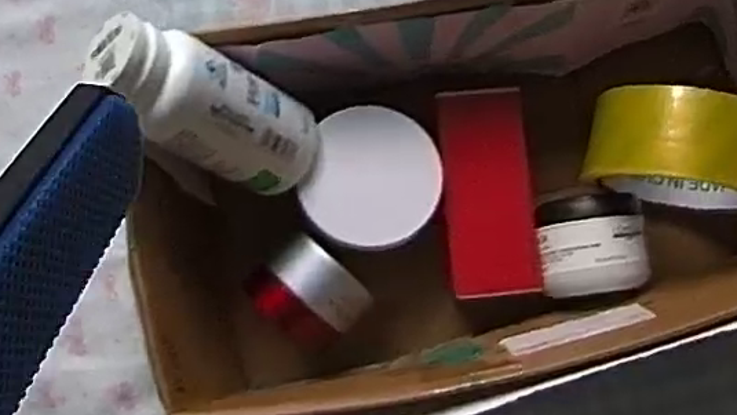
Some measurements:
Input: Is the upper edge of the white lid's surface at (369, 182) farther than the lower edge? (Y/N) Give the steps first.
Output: Normal (right, down, forward): x=-0.01, y=-0.13, z=-0.99
Result: Y
